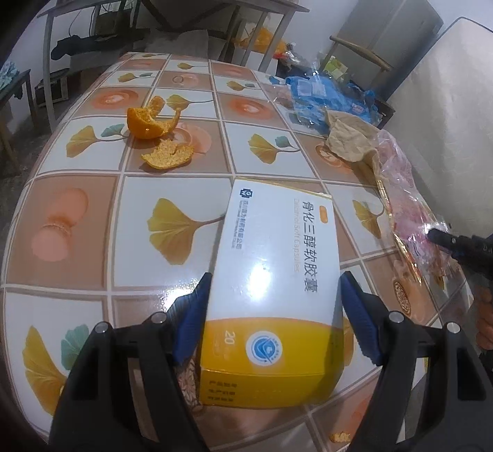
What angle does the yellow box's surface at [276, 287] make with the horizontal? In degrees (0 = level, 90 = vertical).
9°
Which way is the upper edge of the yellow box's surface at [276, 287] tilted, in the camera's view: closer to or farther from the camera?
farther from the camera
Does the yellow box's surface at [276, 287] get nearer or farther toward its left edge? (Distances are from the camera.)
nearer
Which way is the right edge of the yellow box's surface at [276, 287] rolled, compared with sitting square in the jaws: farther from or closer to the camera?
farther from the camera
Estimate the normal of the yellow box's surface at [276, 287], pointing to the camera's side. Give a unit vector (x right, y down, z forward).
(0.12, -0.57, -0.82)
